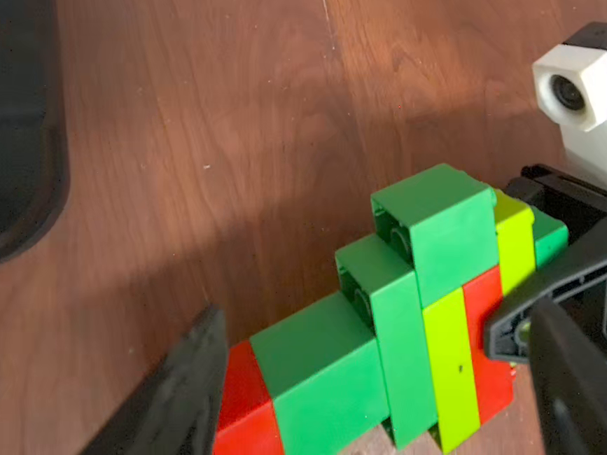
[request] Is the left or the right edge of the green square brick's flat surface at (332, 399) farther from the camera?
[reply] the right edge
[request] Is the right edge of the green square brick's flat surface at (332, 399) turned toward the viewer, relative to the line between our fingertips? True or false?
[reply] false
